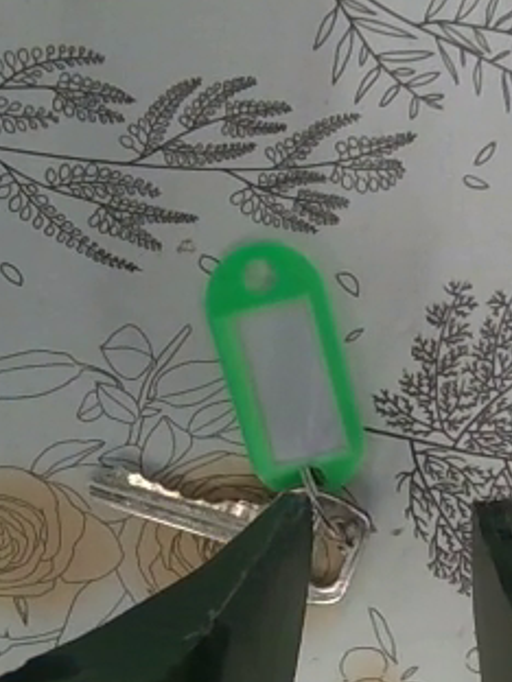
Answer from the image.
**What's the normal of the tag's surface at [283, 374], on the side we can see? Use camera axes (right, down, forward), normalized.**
[-0.02, 0.13, -0.99]

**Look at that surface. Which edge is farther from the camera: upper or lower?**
lower

